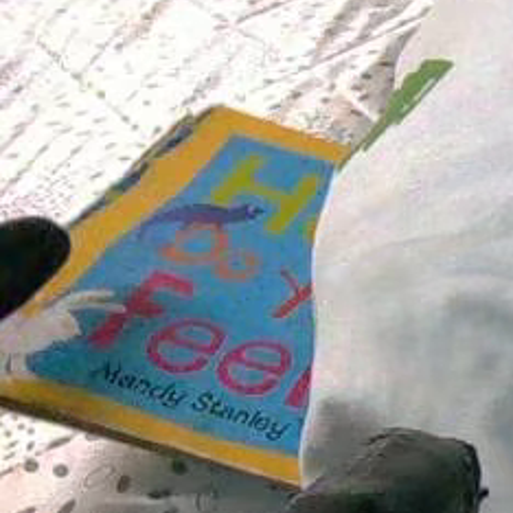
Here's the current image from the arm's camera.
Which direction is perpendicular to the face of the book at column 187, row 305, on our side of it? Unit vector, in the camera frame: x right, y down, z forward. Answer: (-0.27, -0.66, -0.70)
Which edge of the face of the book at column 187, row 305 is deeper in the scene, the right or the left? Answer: left
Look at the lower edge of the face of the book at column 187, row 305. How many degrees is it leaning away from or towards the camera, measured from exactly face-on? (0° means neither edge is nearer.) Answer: towards by 41 degrees
